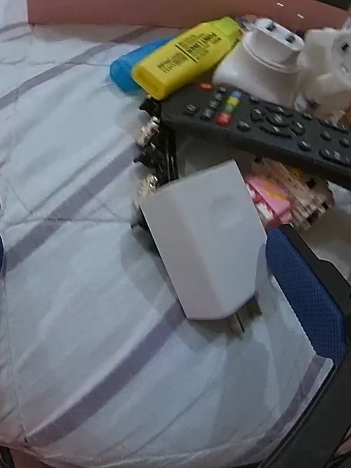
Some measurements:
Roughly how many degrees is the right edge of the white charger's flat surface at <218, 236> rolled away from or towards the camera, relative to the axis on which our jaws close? away by 20 degrees
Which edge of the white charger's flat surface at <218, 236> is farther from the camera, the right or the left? right
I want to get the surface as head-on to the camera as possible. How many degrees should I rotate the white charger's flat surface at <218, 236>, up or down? turn it down by 10 degrees
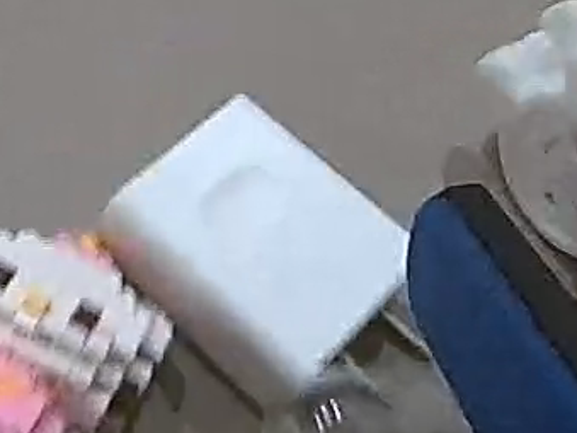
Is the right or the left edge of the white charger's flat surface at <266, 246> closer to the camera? left
